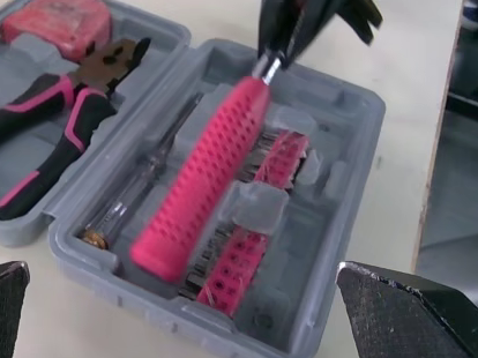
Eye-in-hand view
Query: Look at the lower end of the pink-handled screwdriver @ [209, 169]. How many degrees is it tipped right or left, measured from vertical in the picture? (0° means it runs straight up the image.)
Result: Left by 30°.
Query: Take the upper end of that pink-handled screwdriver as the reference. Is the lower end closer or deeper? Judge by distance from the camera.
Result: Closer.
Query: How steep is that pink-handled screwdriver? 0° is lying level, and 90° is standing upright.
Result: 11°.
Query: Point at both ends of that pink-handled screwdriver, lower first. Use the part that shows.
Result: [150, 272] and [273, 55]
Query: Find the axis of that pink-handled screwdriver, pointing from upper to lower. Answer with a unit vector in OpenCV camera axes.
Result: [-0.40, 0.76, -0.51]
